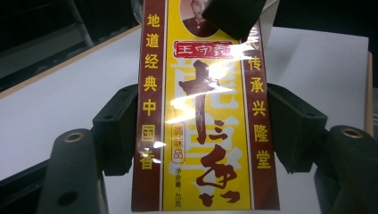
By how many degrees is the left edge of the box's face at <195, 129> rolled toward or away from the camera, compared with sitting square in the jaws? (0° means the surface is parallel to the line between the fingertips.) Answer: 3° toward the camera.
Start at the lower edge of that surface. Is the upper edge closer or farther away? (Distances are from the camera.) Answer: Farther away.
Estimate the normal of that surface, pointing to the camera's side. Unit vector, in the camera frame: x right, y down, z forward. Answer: [0.06, -0.27, -0.96]
